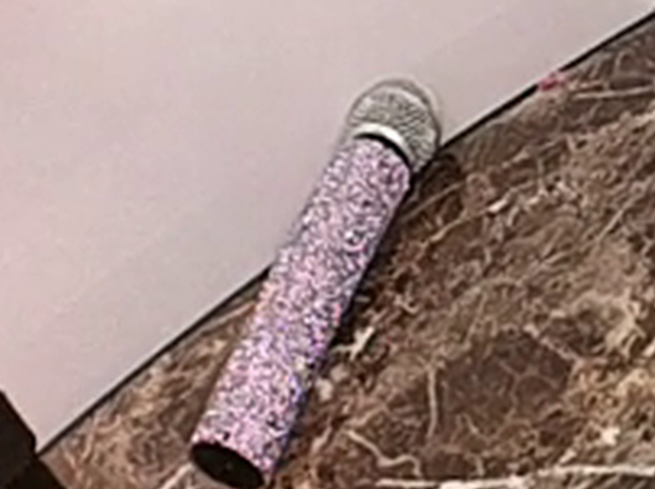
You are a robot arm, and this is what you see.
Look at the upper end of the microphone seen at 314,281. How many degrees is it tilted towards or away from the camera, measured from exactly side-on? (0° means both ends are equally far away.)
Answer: Away from the camera by 39 degrees.
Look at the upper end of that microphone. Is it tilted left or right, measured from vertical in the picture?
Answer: Right.
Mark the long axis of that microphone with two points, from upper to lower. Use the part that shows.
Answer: 421,88 and 220,482
